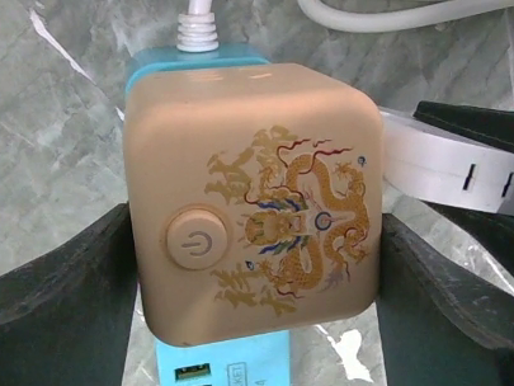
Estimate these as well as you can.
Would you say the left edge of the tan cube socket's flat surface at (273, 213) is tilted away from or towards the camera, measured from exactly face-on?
Towards the camera.
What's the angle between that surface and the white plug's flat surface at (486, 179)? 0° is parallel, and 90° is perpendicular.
6 degrees.
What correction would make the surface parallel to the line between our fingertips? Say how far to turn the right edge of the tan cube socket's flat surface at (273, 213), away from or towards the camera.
Turn it towards the camera by 12 degrees.
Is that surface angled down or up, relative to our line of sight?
Down.
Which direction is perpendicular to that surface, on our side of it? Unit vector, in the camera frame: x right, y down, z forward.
(0.16, 0.31, -0.94)
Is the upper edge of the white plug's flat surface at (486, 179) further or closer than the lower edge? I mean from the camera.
Closer.
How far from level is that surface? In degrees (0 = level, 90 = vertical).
3 degrees.
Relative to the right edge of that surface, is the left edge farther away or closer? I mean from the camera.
Closer.
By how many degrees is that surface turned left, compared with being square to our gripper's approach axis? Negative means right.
-20
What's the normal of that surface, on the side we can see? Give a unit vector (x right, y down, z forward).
(0.24, 0.35, -0.91)
